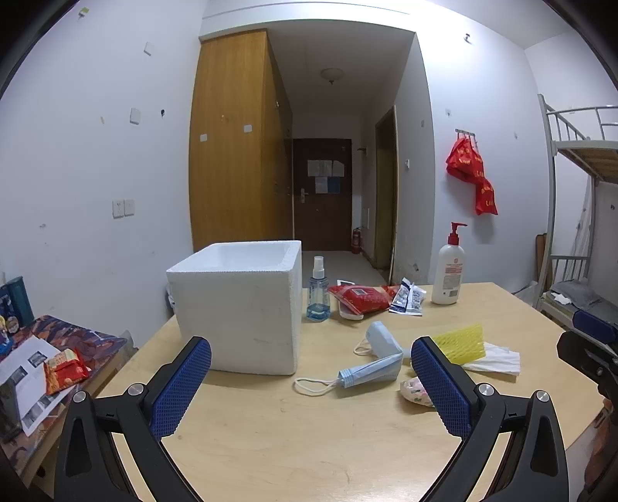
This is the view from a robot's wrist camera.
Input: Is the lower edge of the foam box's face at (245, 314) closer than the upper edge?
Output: no
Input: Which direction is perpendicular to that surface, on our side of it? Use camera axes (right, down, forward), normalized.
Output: [-0.03, 0.23, -0.97]
